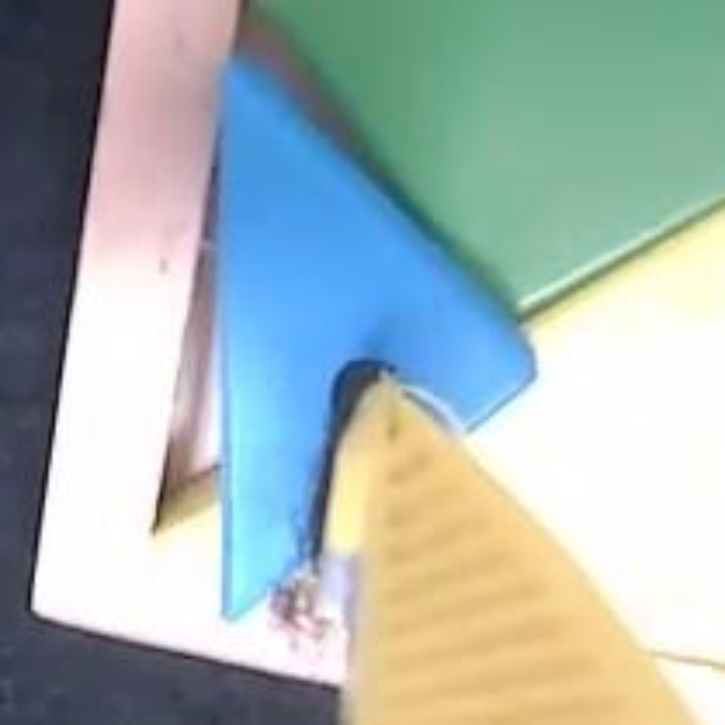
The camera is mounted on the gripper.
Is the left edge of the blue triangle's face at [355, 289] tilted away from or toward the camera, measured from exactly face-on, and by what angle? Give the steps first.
Normal (right, down, forward): (0.16, 0.35, -0.92)
Result: toward the camera by 10°
